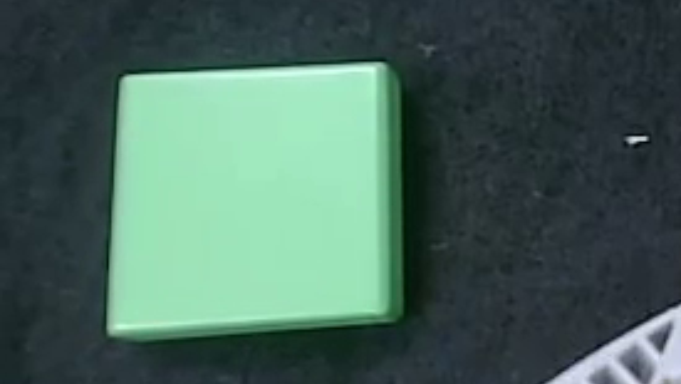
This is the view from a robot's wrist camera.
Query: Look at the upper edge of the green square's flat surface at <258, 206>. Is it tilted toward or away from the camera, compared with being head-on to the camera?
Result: away
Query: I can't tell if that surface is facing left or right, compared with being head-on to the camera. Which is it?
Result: left
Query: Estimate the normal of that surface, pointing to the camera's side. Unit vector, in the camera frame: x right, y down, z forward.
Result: (-0.29, -0.21, -0.93)
